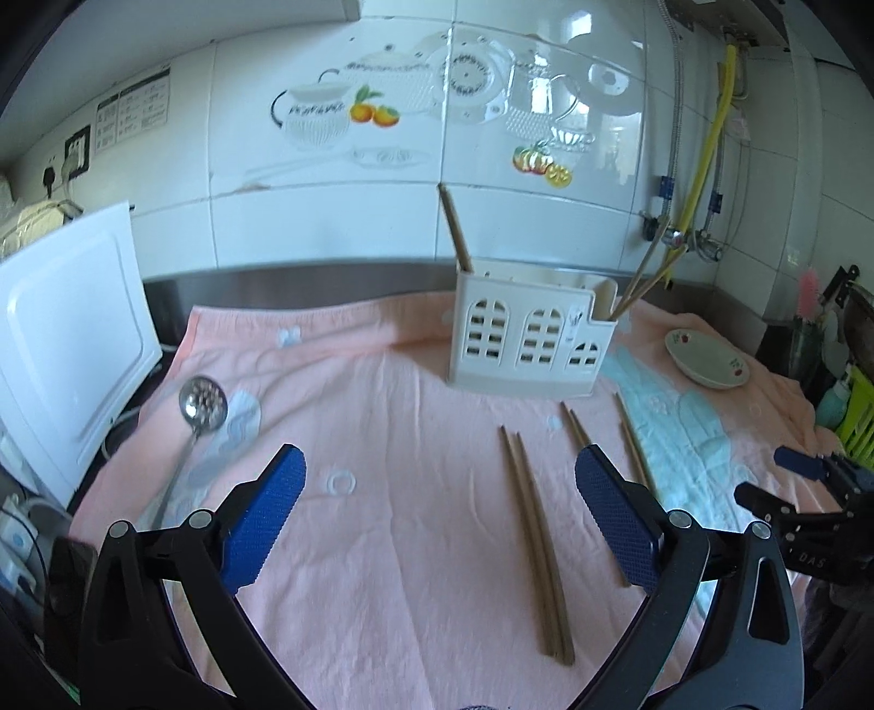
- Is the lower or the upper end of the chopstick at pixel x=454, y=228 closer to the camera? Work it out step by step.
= Ends: upper x=440, y=182; lower x=468, y=273
Axis, lower to upper (right, down, forward): (-0.29, -0.68, -0.68)
Result: The upper end.
